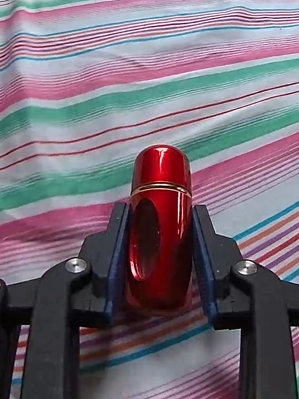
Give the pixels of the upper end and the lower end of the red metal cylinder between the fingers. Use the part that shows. <162, 145> and <158, 312>
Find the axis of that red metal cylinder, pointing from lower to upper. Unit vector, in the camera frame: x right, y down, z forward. x=0.04, y=-0.90, z=0.43
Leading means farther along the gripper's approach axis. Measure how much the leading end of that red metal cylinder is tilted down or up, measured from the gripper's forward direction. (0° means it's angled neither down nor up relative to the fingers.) 37° up
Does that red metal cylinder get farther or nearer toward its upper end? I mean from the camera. Farther
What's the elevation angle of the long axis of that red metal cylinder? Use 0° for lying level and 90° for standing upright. 2°
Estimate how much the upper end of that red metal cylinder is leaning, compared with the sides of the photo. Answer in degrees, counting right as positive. 1
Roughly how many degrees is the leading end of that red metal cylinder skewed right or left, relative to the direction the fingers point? 2° right
